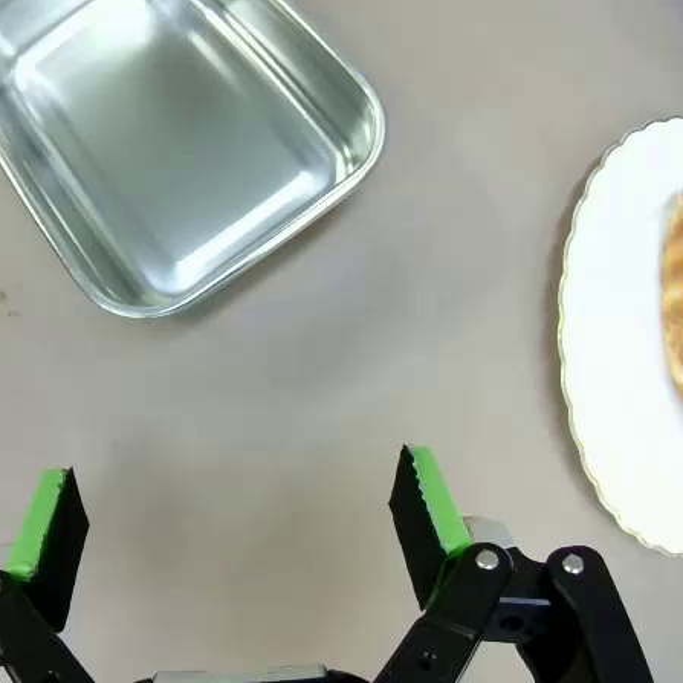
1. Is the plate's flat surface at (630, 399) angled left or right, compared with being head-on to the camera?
Right.
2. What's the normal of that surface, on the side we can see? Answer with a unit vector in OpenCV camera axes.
[0.19, -0.09, -0.98]
